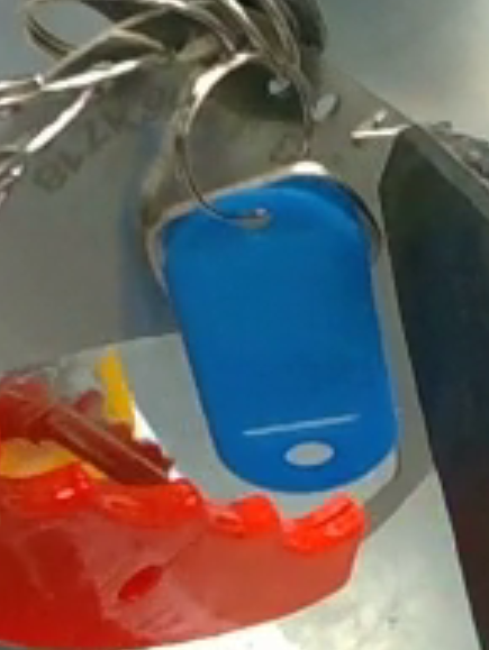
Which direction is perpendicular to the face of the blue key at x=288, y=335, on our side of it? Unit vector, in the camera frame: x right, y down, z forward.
x=0.06, y=0.55, z=-0.83
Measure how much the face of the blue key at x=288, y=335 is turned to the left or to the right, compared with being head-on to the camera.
right by 6 degrees
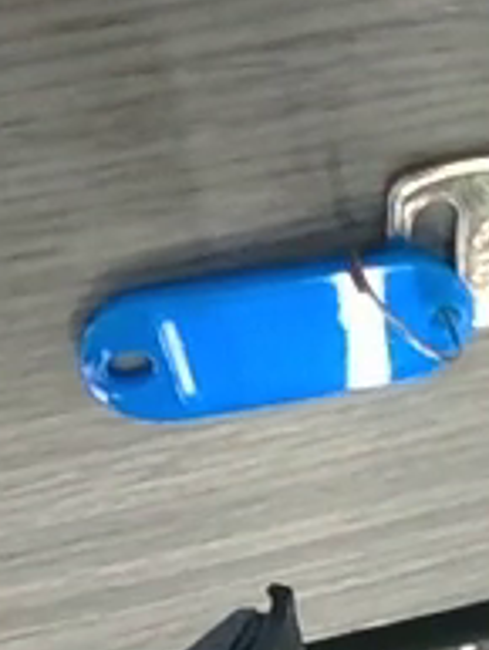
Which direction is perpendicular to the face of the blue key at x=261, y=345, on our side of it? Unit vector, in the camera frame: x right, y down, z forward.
x=0.06, y=0.68, z=-0.73
